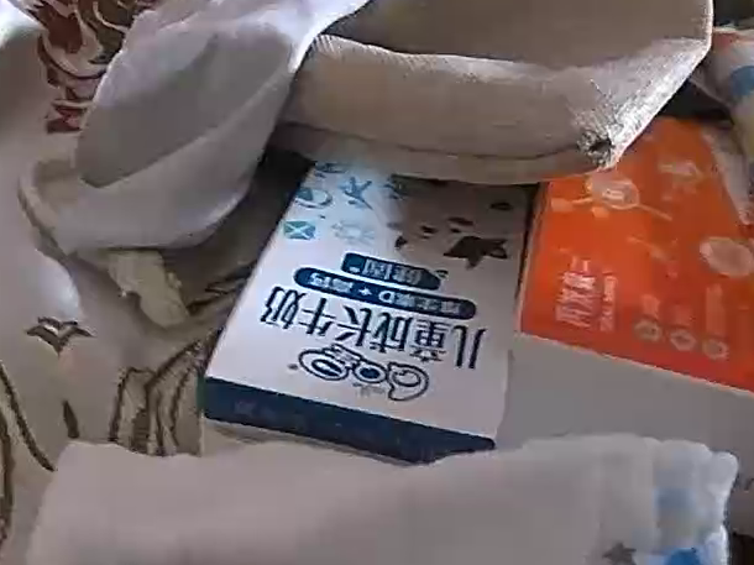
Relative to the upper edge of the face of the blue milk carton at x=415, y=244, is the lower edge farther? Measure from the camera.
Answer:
No
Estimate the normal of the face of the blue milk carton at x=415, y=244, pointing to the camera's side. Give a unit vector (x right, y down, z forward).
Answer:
(0.13, -0.81, -0.57)
